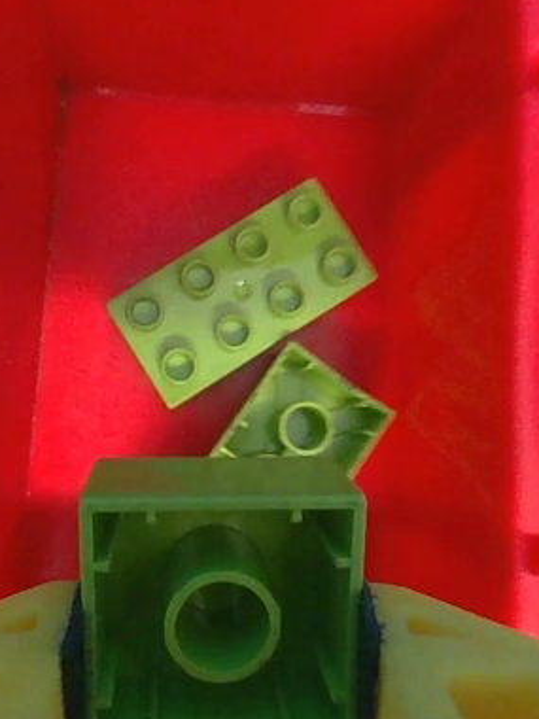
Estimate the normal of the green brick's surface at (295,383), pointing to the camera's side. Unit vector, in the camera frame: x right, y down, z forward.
x=0.02, y=-0.05, z=-1.00
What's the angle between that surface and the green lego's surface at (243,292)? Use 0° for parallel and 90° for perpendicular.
6°
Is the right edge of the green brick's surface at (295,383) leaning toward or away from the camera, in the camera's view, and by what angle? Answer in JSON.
{"direction": "away", "degrees": 3}
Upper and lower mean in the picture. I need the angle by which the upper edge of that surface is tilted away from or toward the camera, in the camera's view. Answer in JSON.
{"direction": "away", "degrees": 1}
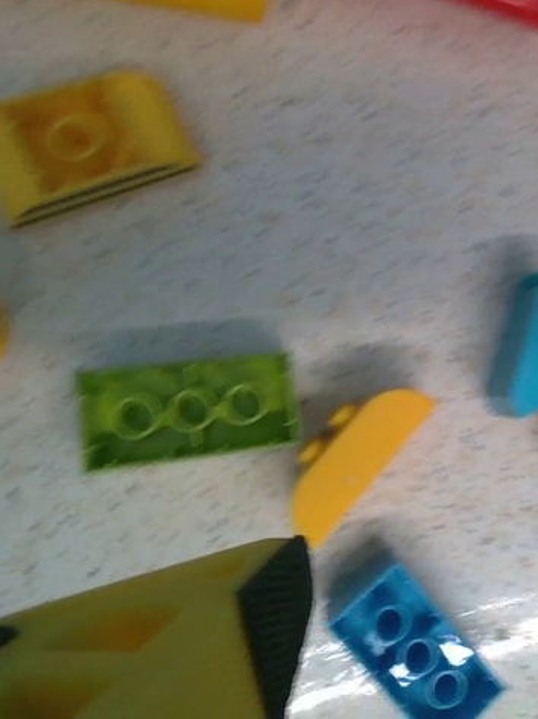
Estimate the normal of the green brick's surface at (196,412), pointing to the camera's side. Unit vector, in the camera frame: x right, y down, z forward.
x=-0.03, y=-0.04, z=-1.00
